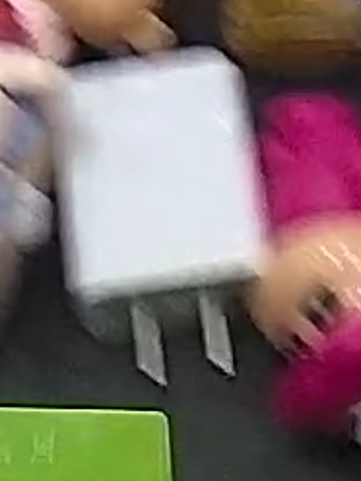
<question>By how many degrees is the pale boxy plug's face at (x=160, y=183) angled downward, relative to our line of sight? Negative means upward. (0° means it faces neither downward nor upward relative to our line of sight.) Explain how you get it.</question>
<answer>Normal (right, down, forward): [-0.07, -0.45, -0.89]
Result: -29</answer>
